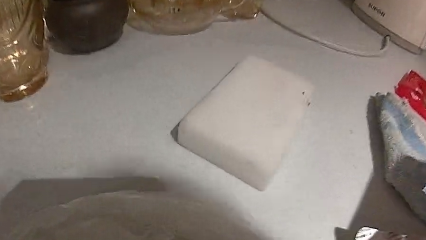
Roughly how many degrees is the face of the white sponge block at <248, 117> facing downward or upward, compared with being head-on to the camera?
upward by 42°

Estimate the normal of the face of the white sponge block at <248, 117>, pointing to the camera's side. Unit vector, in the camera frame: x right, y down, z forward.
(0.18, -0.64, -0.75)

